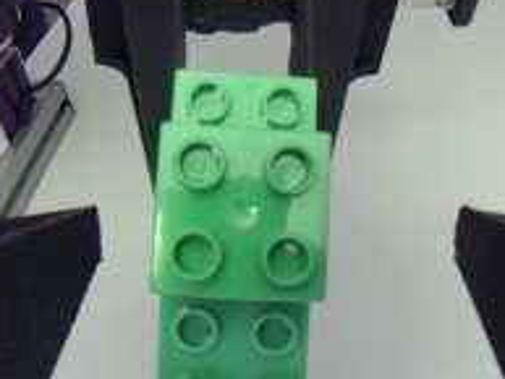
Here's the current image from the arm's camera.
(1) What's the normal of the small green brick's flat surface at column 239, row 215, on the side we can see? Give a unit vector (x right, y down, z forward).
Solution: [-0.01, -0.08, -1.00]
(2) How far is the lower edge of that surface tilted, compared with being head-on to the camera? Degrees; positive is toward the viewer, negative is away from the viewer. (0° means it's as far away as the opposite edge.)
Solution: 2
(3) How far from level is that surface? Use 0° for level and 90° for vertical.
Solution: 43 degrees
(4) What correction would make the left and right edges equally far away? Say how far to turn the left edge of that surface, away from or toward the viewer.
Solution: turn it 2 degrees toward the viewer
